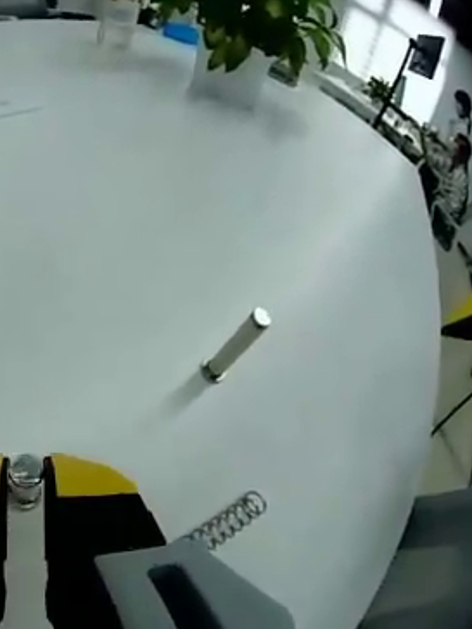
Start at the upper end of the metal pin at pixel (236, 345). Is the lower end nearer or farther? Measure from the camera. farther
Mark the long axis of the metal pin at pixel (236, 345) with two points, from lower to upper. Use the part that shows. (205, 378) and (266, 311)
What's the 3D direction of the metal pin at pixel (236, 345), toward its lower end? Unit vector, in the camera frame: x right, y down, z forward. x=-0.48, y=0.58, z=0.66
